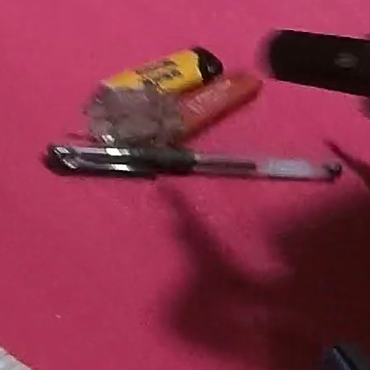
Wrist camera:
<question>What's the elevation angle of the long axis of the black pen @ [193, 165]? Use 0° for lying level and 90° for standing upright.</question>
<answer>1 degree</answer>
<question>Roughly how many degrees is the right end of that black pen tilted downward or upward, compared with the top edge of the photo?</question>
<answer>3 degrees down</answer>
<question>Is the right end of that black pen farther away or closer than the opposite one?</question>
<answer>Farther away</answer>
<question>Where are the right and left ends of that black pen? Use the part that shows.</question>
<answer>[341, 174] and [45, 158]</answer>
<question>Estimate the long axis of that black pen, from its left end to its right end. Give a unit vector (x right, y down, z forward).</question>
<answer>(0.91, 0.03, 0.42)</answer>
